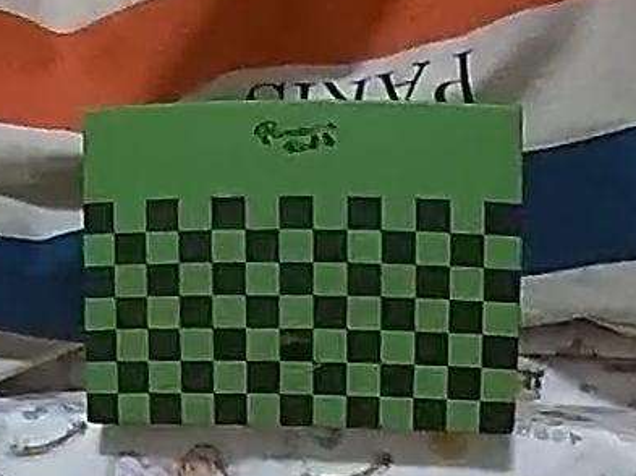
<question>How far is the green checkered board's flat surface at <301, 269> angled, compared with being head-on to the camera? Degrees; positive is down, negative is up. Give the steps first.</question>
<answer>Normal (right, down, forward): (-0.07, -0.03, -1.00)
Result: 0</answer>
